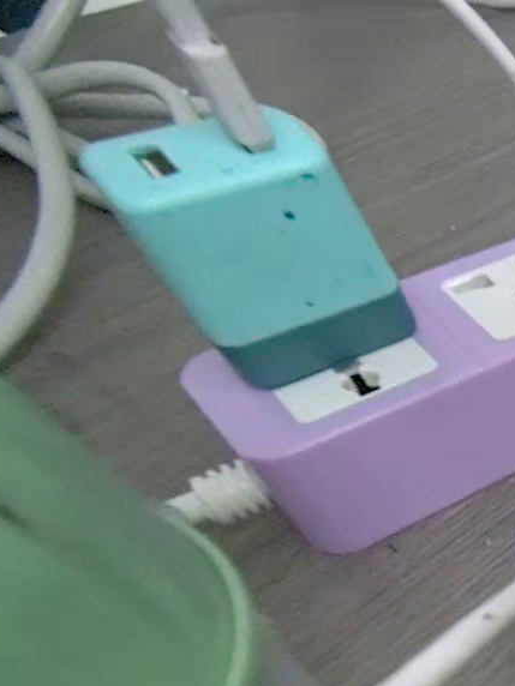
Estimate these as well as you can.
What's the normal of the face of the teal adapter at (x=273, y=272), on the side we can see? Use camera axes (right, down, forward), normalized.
(0.27, 0.42, -0.87)

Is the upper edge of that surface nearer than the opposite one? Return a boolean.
True

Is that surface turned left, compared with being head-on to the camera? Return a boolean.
False

